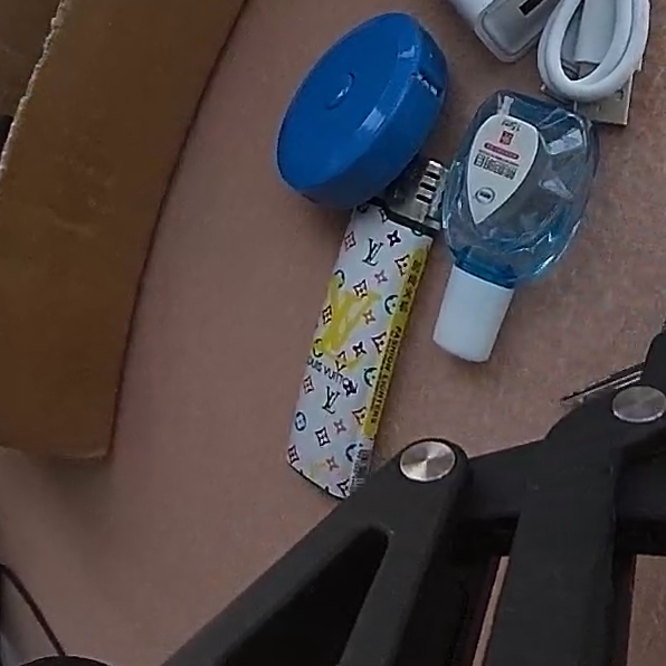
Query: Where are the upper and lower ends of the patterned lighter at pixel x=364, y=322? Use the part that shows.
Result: x=422, y=155 and x=322, y=492
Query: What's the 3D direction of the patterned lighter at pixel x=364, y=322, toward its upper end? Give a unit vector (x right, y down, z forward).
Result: (0.33, -0.93, -0.14)
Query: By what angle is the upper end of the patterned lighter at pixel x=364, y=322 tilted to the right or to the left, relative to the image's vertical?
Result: right by 16°
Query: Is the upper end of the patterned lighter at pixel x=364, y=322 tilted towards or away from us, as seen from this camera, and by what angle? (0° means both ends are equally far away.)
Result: towards by 7°
